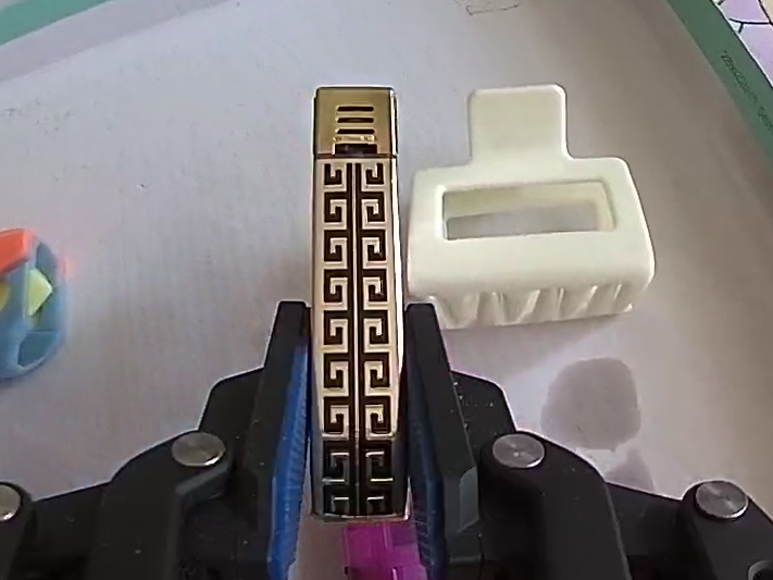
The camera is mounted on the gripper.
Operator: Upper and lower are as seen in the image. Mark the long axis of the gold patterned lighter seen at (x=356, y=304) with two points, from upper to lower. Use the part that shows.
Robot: (x=352, y=86) and (x=359, y=521)
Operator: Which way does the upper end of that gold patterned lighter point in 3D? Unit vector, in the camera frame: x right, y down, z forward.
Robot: (-0.03, -0.96, 0.29)
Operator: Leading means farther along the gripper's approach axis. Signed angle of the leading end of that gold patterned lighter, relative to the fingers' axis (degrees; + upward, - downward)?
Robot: 46
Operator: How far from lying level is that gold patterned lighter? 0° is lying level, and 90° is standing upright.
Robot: 4°
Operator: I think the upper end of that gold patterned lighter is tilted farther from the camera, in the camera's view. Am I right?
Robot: yes
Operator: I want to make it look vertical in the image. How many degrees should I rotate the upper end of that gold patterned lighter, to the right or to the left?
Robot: turn it to the right by 1°
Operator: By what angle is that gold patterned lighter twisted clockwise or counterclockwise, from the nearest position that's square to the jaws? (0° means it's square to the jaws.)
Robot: counterclockwise by 1°
